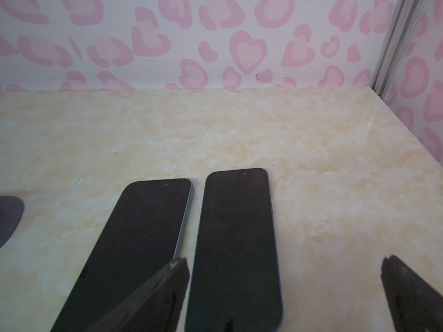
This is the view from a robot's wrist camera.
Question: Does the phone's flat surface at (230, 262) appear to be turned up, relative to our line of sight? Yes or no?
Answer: Yes

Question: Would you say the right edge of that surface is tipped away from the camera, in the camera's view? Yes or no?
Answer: No

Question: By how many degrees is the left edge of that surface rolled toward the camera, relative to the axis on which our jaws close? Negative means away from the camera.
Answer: 3

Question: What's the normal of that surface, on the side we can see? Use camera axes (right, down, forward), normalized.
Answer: x=-0.17, y=-0.67, z=-0.72

